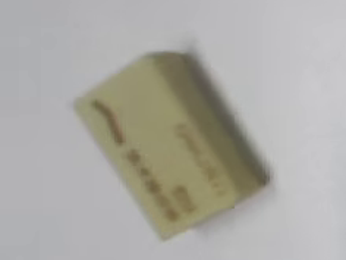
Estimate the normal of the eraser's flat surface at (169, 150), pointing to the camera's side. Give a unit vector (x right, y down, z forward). [-0.46, 0.19, -0.87]
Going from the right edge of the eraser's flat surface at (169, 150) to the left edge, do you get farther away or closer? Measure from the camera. Farther away.
